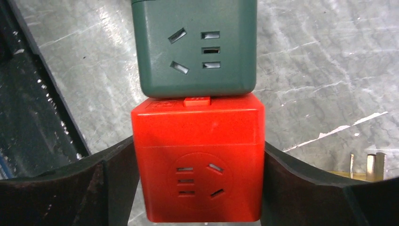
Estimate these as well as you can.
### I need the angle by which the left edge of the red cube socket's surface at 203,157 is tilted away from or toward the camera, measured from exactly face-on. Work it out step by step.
Normal (right, down, forward): [-0.06, 0.27, -0.96]
Result: Away from the camera by 3 deg

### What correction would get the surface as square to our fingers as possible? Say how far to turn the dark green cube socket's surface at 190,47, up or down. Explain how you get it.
Normal (right, down, forward): [-0.06, 0.17, -0.98]
Fingers: [0.02, -0.77, 0.64]
Result: Turn it down by 40 deg

